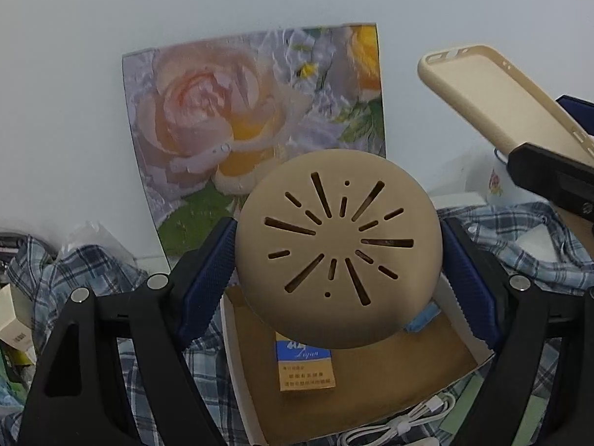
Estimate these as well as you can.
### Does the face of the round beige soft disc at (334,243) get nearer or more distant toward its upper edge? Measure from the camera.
More distant.

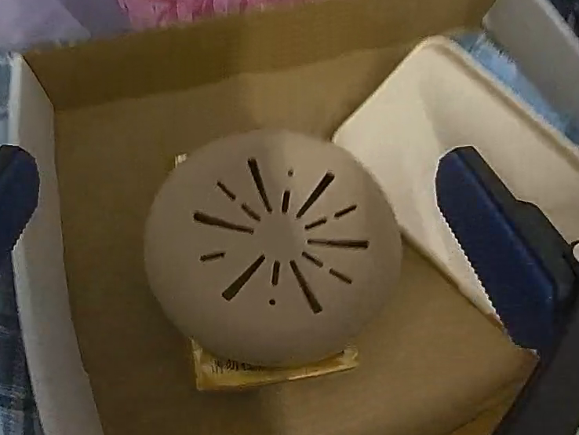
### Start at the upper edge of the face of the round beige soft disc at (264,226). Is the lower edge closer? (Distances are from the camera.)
Yes.

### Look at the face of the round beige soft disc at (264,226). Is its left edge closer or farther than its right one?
Closer.

